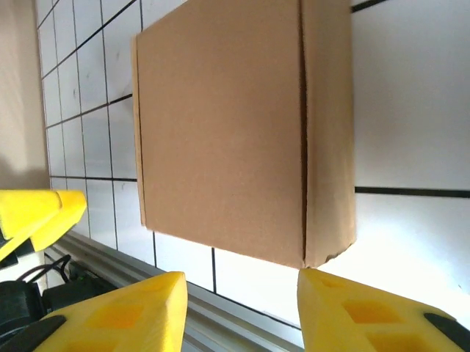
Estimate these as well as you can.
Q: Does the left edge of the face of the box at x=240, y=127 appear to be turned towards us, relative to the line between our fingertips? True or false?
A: false
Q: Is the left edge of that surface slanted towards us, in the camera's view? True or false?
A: false
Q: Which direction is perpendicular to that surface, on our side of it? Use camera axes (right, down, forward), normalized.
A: x=-0.68, y=0.04, z=-0.73
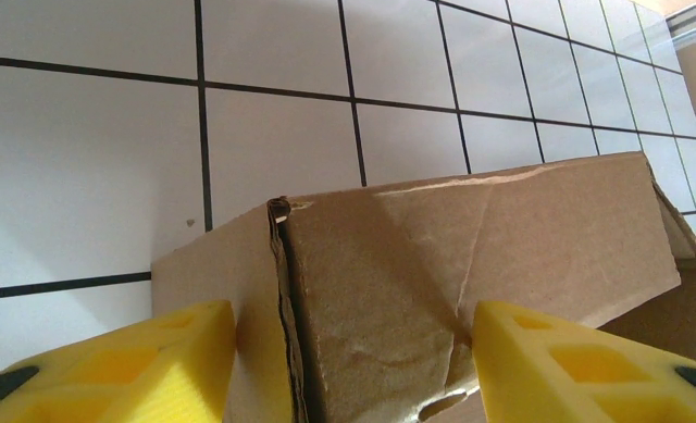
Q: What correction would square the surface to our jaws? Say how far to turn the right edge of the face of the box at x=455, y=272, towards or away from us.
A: turn it towards us by 32°
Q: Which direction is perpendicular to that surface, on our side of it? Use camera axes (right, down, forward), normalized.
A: x=0.52, y=-0.23, z=-0.82
